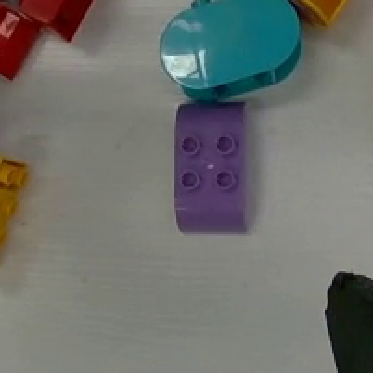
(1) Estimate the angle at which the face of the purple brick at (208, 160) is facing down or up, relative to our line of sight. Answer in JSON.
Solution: {"direction": "up", "degrees": 8}
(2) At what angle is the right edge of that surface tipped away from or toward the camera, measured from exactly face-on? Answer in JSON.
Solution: {"direction": "toward", "degrees": 8}
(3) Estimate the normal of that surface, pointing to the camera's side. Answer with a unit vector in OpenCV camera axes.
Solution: [-0.16, -0.10, -0.98]
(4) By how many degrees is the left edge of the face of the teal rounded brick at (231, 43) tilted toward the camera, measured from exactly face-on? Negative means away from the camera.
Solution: -7
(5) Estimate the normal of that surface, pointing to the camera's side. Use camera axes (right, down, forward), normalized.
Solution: [-0.17, -0.06, -0.98]
